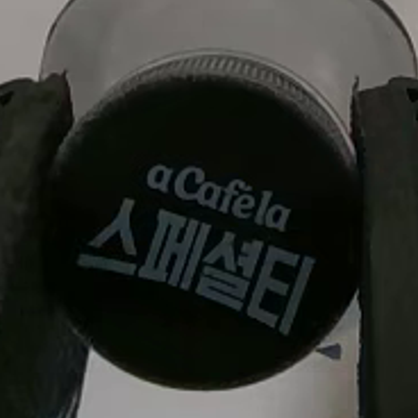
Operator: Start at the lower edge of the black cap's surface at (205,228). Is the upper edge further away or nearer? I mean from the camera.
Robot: Nearer
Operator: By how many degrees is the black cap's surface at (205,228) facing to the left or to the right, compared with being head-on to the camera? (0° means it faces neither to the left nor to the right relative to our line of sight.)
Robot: 7° left
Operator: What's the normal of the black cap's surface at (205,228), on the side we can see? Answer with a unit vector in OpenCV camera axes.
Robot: x=-0.12, y=0.24, z=-0.96
